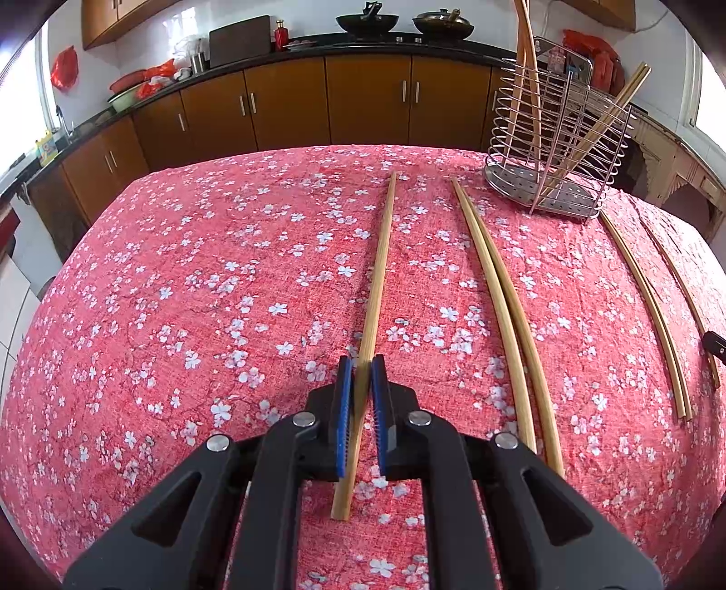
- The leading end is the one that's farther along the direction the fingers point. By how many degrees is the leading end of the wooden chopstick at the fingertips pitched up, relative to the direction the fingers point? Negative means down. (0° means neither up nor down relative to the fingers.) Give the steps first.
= Ends: upper x=392, y=171; lower x=340, y=520
Axis, lower to upper (right, down, forward): x=0.14, y=-0.77, z=0.62
Fingers: x=-0.01, y=-0.27, z=0.96
Result: 36
